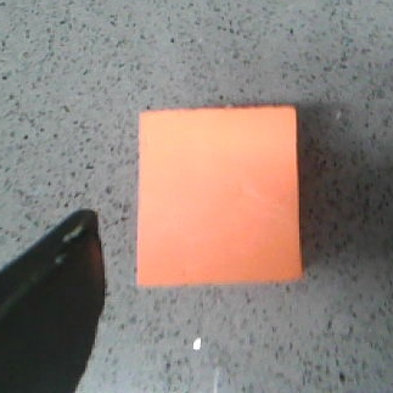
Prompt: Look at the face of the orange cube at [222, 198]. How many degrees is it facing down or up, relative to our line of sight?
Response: Up by 7 degrees.

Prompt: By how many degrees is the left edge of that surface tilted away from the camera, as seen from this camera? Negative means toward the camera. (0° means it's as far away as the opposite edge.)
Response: 1

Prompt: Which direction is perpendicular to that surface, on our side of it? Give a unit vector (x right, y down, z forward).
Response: x=-0.07, y=-0.12, z=-0.99

